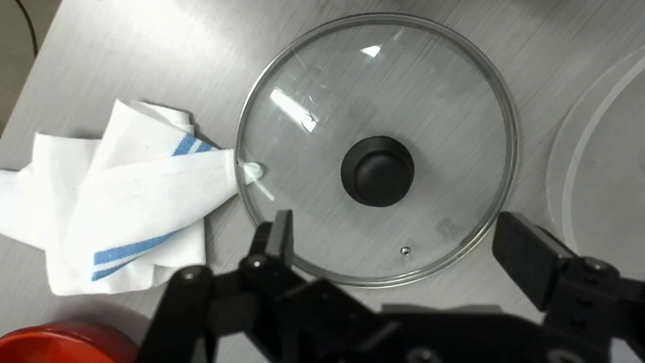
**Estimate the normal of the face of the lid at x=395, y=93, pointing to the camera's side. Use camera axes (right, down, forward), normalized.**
(-0.04, 0.29, -0.96)

